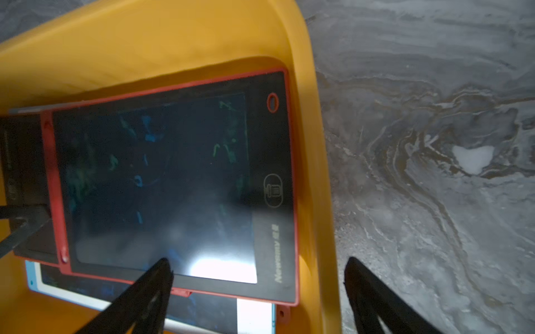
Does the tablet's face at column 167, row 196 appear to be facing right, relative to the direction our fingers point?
no
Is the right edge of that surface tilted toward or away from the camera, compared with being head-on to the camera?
toward the camera
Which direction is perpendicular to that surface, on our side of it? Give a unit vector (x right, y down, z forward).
[-0.23, 0.02, -0.97]
